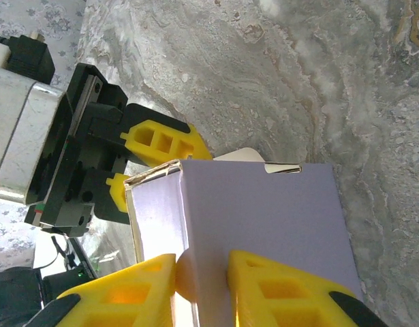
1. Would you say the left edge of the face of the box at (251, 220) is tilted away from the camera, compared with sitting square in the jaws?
no
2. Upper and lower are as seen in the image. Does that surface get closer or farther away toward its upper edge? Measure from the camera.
farther away
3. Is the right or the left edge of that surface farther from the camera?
the right edge
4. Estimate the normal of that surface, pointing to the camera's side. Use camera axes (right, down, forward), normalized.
(0.68, -0.26, -0.68)
